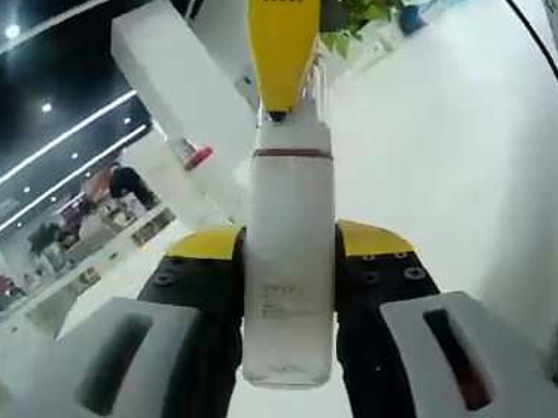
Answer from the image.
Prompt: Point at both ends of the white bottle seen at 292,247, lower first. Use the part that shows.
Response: 289,388 and 293,101

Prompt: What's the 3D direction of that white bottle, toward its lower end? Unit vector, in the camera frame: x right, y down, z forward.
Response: (-0.02, 1.00, -0.07)

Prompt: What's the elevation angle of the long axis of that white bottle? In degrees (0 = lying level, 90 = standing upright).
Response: 44 degrees

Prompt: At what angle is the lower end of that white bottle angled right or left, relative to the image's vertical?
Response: 1 degree left

